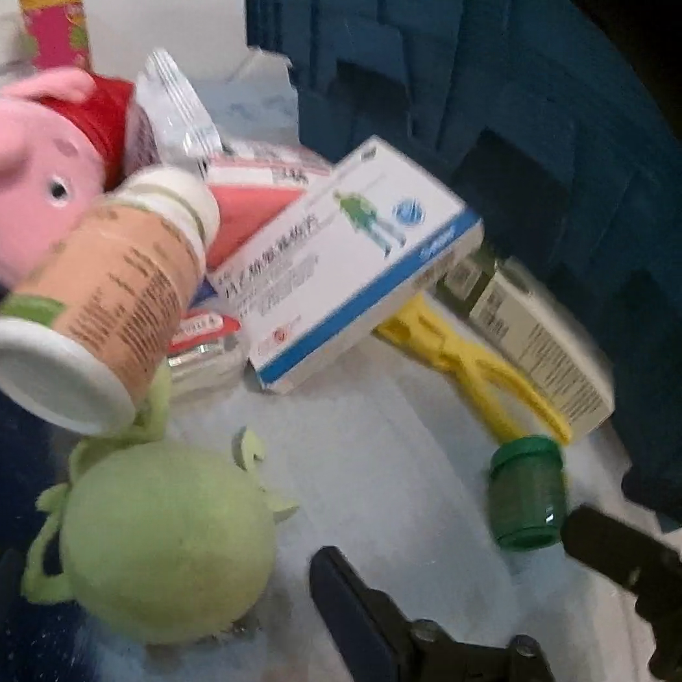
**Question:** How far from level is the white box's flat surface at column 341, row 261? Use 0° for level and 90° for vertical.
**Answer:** 41 deg

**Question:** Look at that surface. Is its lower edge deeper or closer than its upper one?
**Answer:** closer

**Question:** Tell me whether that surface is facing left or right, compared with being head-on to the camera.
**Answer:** left

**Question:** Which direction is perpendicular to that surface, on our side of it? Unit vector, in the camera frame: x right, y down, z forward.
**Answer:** [-0.28, -0.31, -0.91]

